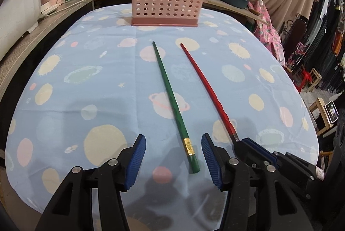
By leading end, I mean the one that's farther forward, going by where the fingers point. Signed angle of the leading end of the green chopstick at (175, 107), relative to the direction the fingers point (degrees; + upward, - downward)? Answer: 41
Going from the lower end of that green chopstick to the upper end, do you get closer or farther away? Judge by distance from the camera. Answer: Farther away.
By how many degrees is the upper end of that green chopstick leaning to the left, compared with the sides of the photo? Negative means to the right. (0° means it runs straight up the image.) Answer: 18
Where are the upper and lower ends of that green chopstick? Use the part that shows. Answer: (153, 41) and (196, 173)
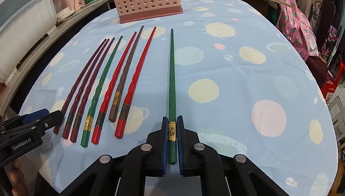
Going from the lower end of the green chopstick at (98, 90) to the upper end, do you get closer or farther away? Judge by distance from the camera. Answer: Farther away.
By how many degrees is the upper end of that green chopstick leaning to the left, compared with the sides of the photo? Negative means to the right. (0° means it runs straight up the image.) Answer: -19
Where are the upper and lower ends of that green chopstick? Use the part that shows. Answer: (122, 35) and (83, 147)
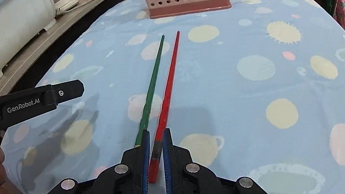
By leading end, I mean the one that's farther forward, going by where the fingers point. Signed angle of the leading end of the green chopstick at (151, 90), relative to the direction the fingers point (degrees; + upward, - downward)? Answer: 34
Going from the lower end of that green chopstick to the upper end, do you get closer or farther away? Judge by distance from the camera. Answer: Farther away.
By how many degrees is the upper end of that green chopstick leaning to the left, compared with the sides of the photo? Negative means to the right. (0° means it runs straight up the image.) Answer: -13
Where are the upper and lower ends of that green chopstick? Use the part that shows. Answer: (163, 35) and (138, 146)
